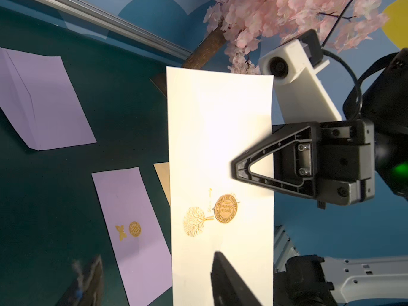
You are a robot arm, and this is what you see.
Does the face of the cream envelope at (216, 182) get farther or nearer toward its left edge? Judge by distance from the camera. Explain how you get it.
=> Normal (right, down, forward): (0.52, 0.06, -0.85)
Result: Nearer
